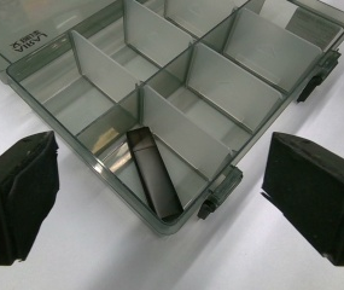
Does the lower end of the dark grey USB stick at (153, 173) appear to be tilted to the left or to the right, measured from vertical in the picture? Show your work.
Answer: Ends: lower (171, 219); upper (135, 129)
Result: Right
